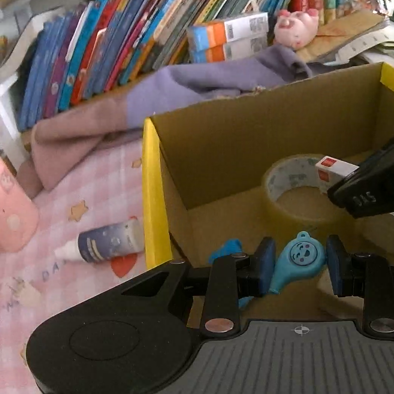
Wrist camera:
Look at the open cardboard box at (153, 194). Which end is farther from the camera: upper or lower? Upper
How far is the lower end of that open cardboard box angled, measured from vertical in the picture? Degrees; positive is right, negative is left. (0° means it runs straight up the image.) 4
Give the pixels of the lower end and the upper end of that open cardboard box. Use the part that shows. (162, 268) and (151, 119)
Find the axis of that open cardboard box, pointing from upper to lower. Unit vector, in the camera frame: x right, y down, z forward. [0.17, 0.69, -0.71]
